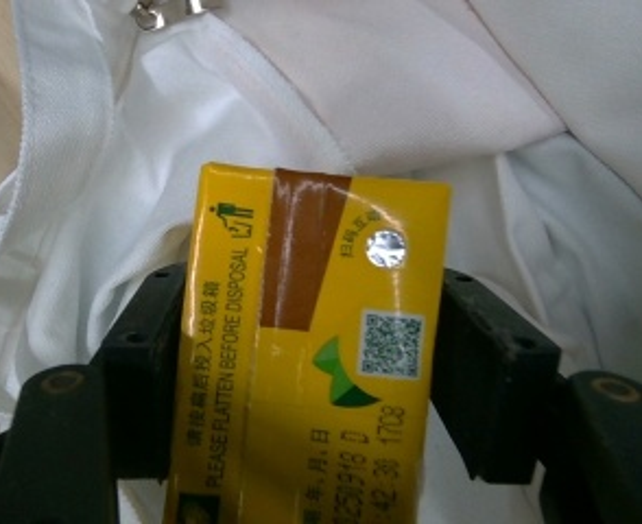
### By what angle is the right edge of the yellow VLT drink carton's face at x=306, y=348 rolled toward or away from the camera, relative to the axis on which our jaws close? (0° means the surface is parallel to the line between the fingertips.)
Toward by 2°.

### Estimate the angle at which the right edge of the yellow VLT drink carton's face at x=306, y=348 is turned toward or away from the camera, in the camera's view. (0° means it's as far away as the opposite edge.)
Away by 4°.

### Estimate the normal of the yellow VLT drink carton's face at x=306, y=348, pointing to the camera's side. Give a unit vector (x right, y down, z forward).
[0.09, 0.02, -1.00]

